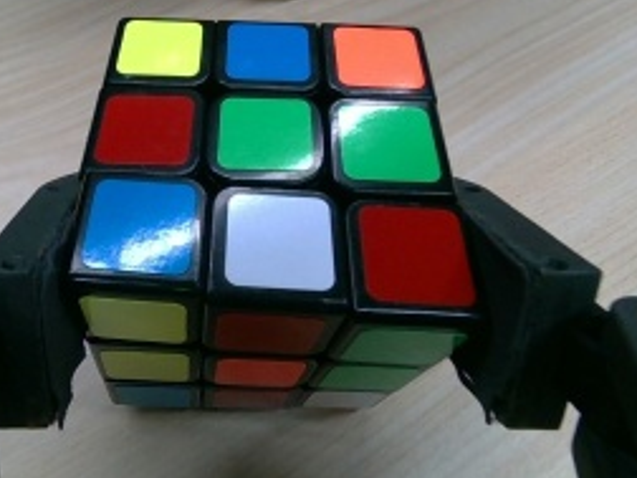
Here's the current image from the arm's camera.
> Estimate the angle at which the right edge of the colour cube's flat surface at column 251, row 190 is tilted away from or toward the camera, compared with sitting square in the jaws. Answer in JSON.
{"direction": "away", "degrees": 1}
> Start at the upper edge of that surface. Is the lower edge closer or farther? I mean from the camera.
Closer
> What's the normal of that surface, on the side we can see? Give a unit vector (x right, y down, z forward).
[0.18, -0.46, -0.87]
